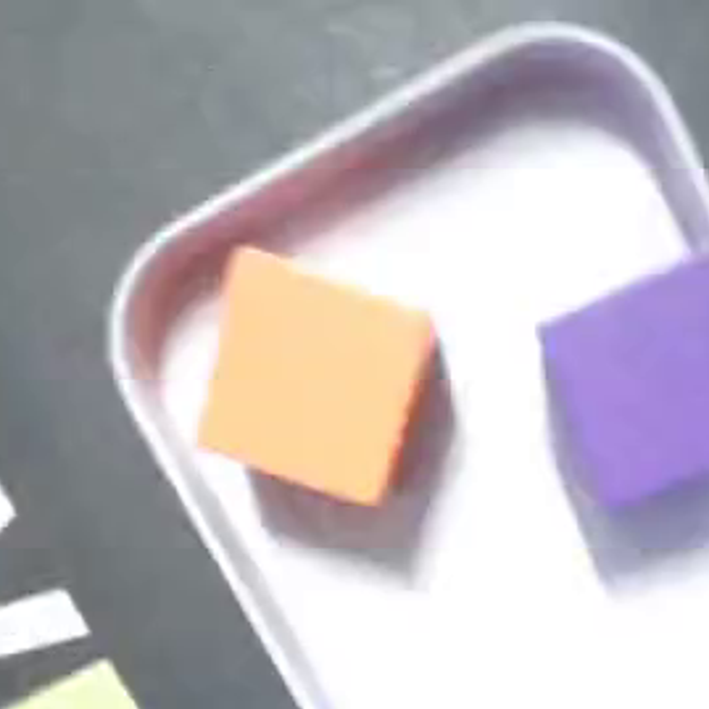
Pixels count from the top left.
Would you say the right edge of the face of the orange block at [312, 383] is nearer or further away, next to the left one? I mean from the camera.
Nearer

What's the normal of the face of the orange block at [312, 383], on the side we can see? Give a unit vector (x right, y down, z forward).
(-0.11, -0.06, -0.99)

